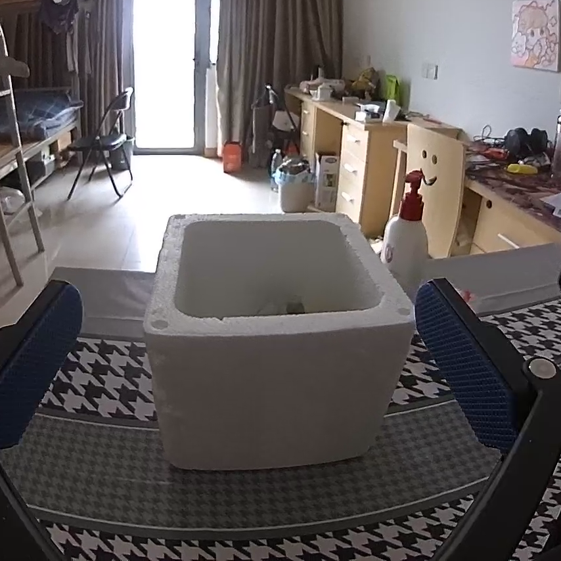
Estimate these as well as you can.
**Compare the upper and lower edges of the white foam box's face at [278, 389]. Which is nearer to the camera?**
the upper edge

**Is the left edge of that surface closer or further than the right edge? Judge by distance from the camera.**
closer

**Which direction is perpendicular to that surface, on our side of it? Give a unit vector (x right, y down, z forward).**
x=0.15, y=0.54, z=-0.83

